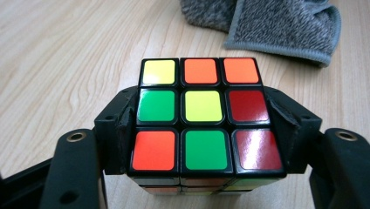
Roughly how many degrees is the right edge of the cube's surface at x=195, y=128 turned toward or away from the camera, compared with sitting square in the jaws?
Toward the camera by 3°
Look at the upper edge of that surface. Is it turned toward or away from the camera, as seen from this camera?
Away from the camera
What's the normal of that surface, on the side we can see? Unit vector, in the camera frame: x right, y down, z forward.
[-0.05, -0.55, -0.84]
